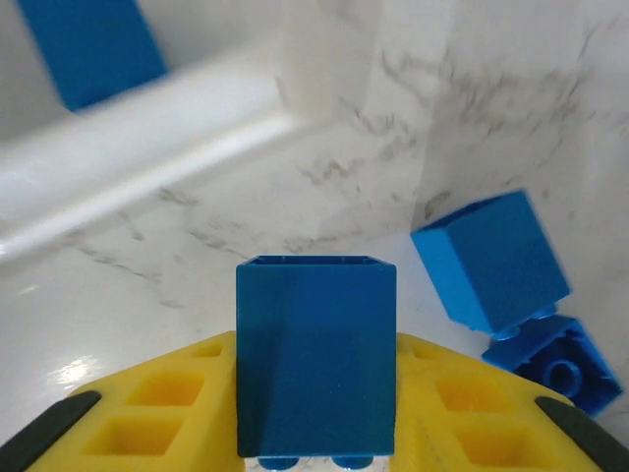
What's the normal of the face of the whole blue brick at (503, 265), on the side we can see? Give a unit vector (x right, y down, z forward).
(0.10, -0.06, -0.99)
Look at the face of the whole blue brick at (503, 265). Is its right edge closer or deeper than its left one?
deeper
